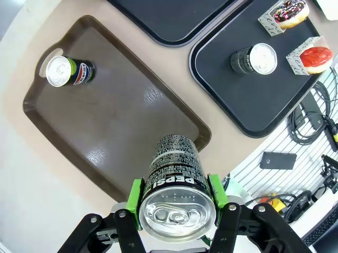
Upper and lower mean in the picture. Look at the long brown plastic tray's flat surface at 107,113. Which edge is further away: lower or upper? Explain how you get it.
Normal (right, down, forward): [0.01, 0.27, -0.96]
Result: The lower edge.
